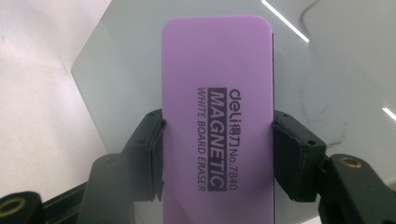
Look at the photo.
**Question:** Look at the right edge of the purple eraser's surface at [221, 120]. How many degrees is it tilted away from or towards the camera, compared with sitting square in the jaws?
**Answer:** 6 degrees towards the camera.

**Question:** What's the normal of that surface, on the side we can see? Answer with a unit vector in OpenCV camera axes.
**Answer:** x=-0.10, y=-0.01, z=-0.99

